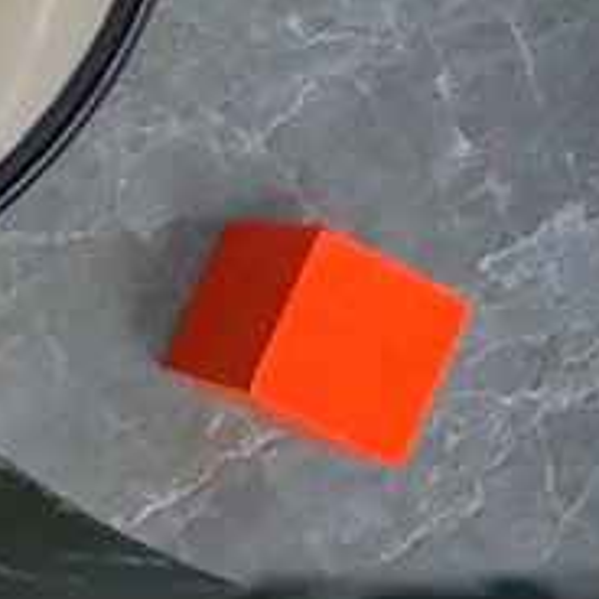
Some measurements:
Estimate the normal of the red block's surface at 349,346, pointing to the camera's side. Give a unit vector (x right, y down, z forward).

[0.51, 0.10, -0.86]

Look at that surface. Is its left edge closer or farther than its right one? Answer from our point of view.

closer

